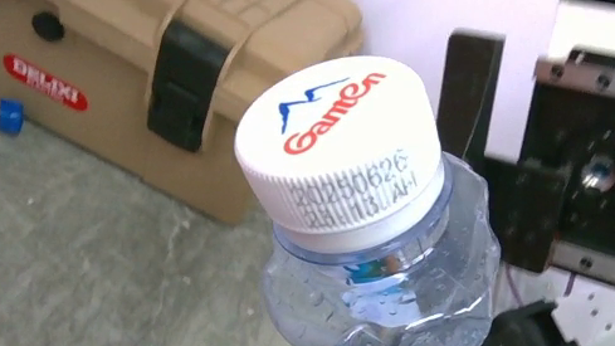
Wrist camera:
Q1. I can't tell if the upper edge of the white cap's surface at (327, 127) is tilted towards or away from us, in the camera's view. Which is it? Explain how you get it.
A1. Normal (right, down, forward): [-0.30, -0.69, -0.66]
Result: Away from us

